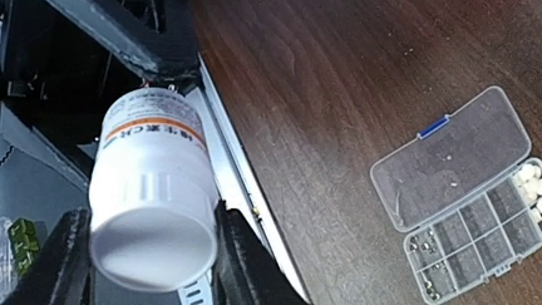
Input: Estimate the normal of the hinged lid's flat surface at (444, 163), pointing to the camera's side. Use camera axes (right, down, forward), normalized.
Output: (-0.44, -0.22, -0.87)
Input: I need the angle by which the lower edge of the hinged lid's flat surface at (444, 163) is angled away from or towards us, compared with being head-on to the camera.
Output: Towards by 10 deg
